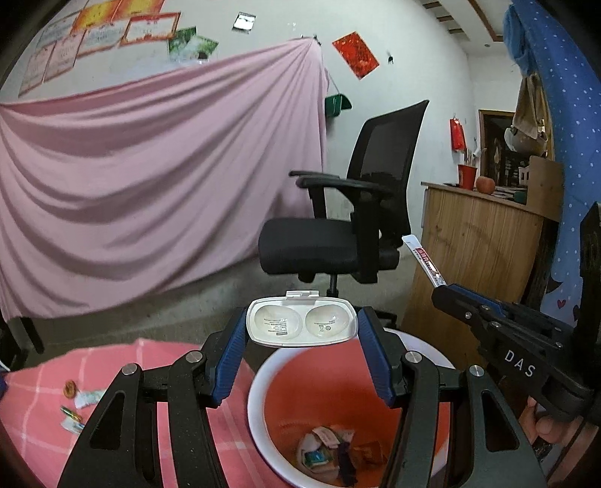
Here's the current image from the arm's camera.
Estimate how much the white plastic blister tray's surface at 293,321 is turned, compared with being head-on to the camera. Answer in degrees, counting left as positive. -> -4
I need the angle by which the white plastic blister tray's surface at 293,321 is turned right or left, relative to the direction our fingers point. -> Right by 6 degrees.
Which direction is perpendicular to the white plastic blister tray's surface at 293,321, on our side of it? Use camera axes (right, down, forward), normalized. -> x=0.09, y=-0.30, z=-0.95
